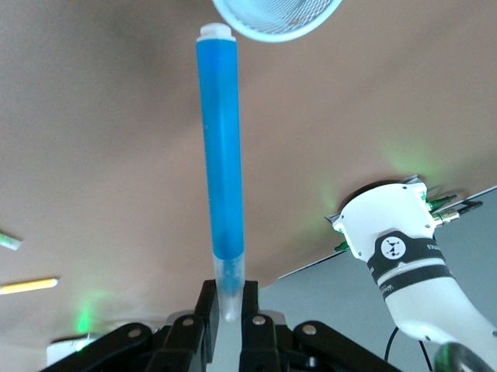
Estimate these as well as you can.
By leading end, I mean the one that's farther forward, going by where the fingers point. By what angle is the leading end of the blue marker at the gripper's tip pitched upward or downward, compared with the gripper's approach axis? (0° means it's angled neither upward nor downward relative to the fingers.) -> 72° down.
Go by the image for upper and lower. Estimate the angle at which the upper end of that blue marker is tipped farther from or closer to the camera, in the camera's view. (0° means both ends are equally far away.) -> 28° closer.
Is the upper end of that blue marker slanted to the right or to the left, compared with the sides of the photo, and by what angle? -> 4° left.
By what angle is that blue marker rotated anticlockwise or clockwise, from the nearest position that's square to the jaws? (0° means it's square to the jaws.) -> 1° anticlockwise.
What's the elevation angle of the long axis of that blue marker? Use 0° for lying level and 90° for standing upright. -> 28°.
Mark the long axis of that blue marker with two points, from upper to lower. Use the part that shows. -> [215, 23] and [233, 320]
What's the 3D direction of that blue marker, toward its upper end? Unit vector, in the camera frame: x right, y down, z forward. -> x=-0.03, y=-0.91, z=-0.41
